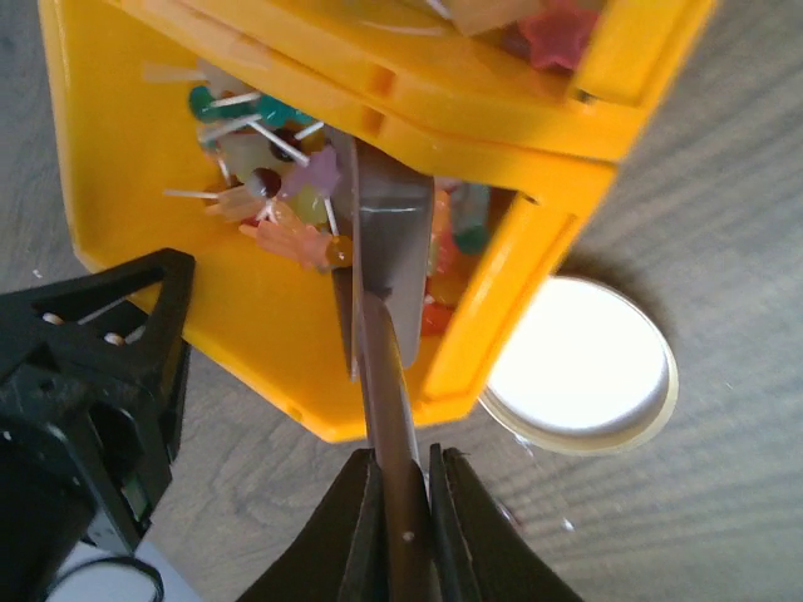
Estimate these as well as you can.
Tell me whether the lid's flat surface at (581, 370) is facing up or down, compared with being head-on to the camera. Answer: down
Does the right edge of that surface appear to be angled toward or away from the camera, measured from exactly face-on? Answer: toward
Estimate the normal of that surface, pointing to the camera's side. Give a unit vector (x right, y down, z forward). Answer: x=-0.43, y=0.44, z=-0.79
